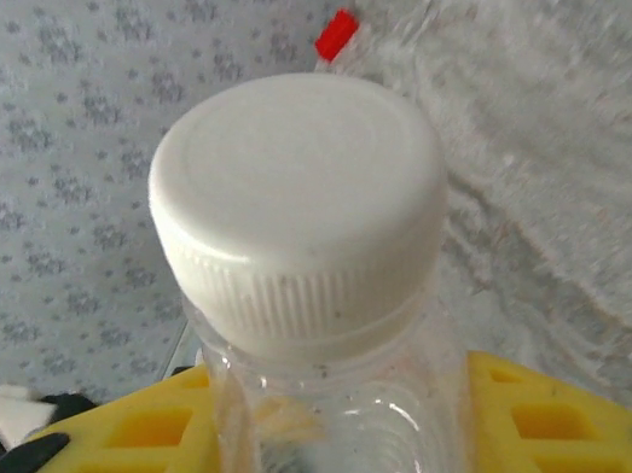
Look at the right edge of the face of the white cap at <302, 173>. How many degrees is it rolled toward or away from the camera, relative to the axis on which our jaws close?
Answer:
1 degree toward the camera.
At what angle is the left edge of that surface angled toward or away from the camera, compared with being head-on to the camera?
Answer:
8 degrees away from the camera.
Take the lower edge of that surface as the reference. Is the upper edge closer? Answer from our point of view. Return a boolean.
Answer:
False
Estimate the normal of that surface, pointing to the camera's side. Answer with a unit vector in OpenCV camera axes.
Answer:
x=-0.07, y=-0.63, z=-0.78
